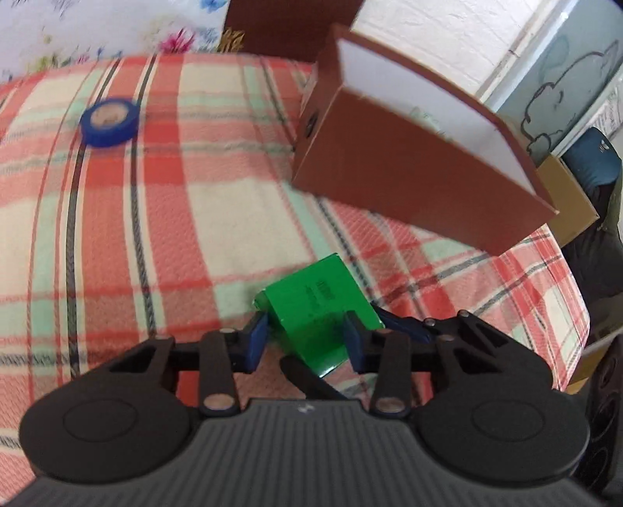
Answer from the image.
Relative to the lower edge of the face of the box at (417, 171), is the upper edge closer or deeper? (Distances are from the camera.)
Closer
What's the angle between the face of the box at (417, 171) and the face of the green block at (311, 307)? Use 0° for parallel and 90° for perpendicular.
90 degrees
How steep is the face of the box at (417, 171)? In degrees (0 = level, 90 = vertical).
87 degrees
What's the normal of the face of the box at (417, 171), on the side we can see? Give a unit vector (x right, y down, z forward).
[-0.06, 0.87, -0.49]
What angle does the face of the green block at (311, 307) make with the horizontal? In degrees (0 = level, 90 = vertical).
6 degrees
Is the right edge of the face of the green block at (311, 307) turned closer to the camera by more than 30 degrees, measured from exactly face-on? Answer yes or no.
No
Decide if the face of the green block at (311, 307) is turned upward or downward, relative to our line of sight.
Upward
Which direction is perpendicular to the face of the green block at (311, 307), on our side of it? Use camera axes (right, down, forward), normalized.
[0.28, -0.46, -0.84]
